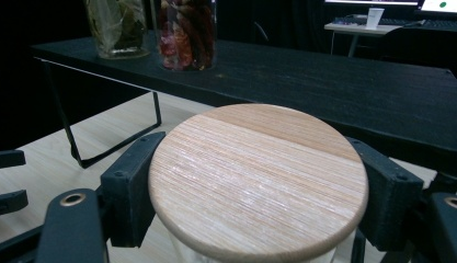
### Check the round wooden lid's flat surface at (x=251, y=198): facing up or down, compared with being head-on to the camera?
up

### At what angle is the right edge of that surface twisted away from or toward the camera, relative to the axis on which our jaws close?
2 degrees toward

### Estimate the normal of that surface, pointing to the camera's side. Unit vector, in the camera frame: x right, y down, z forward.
x=-0.02, y=-0.80, z=-0.60

